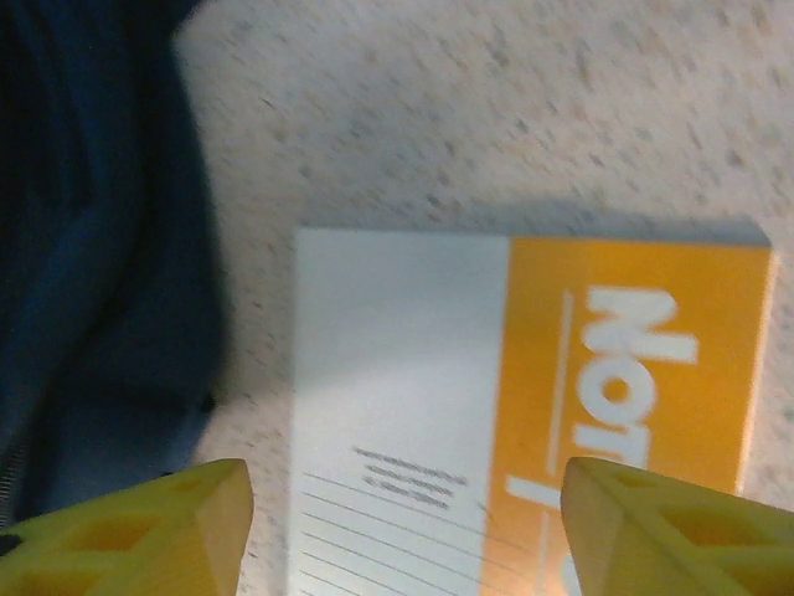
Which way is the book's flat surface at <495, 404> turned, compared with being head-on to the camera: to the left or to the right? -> Left.
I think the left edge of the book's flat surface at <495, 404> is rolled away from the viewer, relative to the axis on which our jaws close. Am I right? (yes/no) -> Yes.
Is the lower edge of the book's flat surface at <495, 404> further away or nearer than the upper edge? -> Further away.
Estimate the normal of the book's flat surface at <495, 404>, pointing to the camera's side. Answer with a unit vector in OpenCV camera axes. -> (-0.48, 0.07, -0.87)
